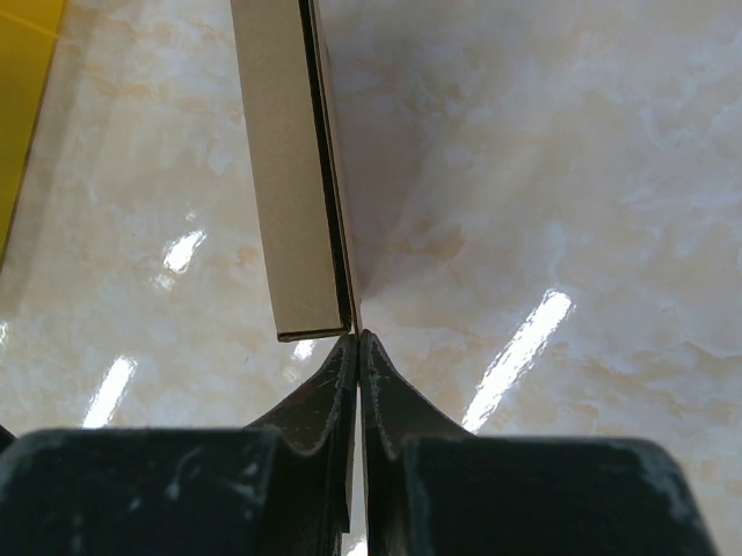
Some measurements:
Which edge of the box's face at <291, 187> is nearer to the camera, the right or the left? The right edge
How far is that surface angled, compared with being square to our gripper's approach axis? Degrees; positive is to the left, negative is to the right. 11
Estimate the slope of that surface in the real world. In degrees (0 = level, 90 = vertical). 5 deg
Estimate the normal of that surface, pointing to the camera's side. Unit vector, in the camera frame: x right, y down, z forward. [-0.13, 0.09, -0.99]
